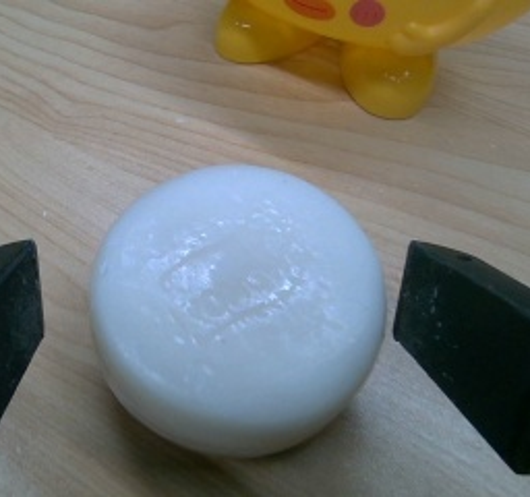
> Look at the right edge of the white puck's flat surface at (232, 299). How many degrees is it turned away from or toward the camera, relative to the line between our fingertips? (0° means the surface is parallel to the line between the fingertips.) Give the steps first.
Normal (right, down, forward): (0.12, -0.47, -0.87)
Line between the fingertips: (0.98, 0.01, 0.19)
Result: Toward the camera by 3°
